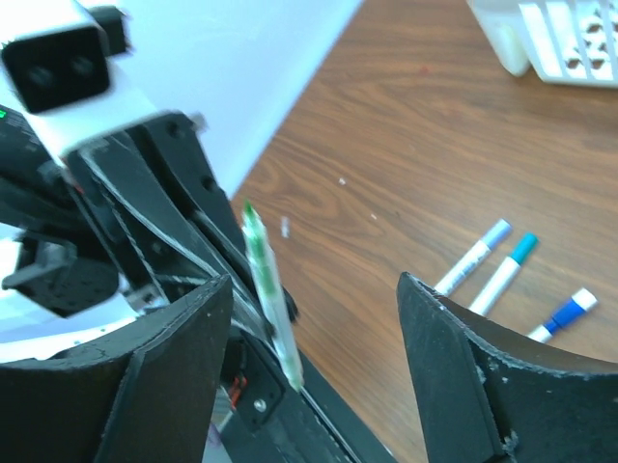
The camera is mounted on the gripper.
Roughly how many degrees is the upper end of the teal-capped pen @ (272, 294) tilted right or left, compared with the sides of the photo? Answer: 15° left
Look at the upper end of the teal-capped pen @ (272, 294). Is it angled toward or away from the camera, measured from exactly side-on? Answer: Toward
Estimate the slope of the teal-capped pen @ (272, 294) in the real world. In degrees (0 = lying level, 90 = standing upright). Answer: 53°
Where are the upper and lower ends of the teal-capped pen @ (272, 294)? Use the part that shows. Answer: (246, 202) and (298, 390)
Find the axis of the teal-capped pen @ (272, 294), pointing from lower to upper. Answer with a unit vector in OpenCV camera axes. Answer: (-0.12, -0.77, -0.63)
